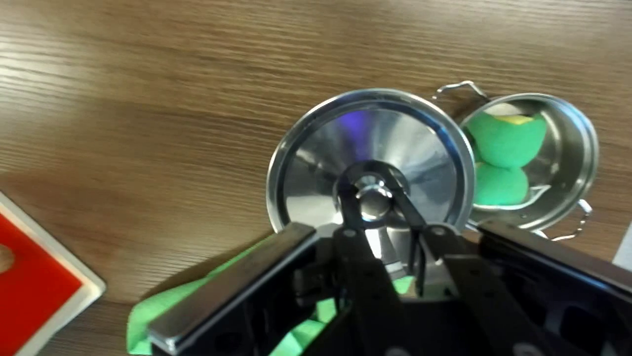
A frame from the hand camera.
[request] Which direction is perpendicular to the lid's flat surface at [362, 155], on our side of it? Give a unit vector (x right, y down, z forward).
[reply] (0.04, 0.19, -0.98)
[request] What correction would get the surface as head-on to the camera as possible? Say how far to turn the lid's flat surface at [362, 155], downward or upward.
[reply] turn it upward by 7 degrees
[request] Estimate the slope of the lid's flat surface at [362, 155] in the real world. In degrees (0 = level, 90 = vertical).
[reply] 11 degrees
